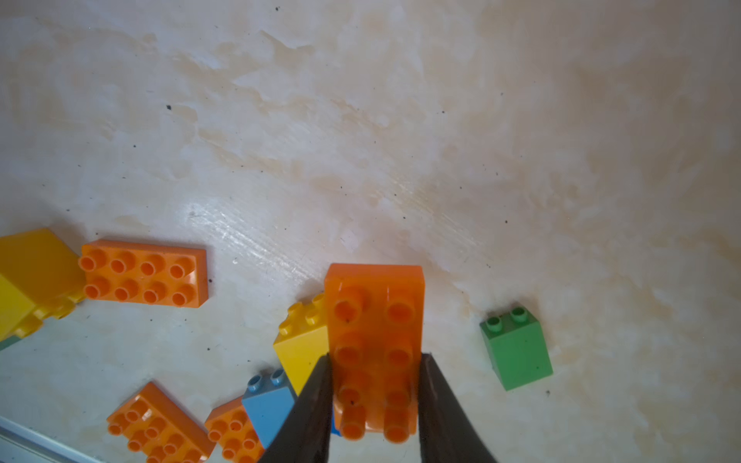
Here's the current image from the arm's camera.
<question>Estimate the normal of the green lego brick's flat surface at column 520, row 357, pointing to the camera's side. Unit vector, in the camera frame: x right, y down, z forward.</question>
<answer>[0.00, 0.26, -0.97]</answer>
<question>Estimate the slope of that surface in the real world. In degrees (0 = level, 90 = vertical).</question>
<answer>1°.</answer>
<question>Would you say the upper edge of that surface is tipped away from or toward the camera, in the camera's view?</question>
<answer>Toward.</answer>
